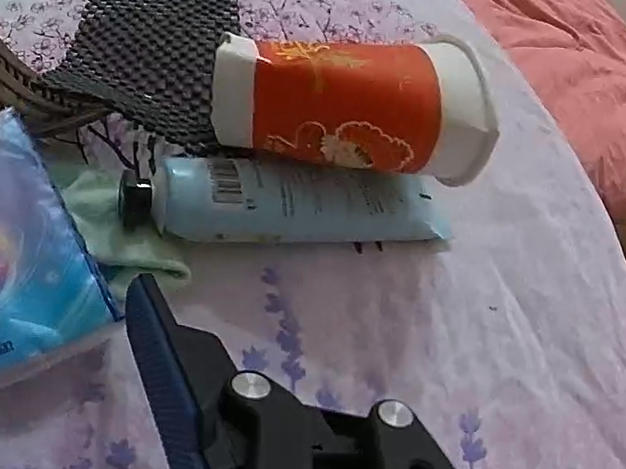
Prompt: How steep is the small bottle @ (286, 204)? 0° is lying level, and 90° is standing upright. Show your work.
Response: Ends: right (450, 210); left (118, 195)
Axis, left to right (right, down, forward): [0.88, 0.03, 0.47]
Up: [0.26, -0.56, -0.79]
Result: 9°

